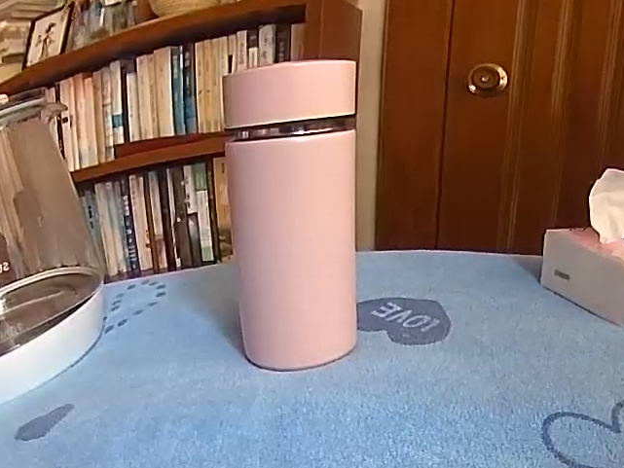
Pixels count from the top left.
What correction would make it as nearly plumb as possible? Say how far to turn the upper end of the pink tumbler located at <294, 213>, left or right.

Turn it right by 1 deg

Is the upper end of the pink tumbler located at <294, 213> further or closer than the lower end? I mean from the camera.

Closer

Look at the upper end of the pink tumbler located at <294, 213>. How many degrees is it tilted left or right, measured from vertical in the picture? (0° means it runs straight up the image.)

Left by 2 deg

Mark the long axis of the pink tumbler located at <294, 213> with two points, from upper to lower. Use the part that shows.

<291, 62> and <305, 368>

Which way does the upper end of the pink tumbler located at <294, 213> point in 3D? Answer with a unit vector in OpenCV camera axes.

[-0.07, -0.96, -0.25]

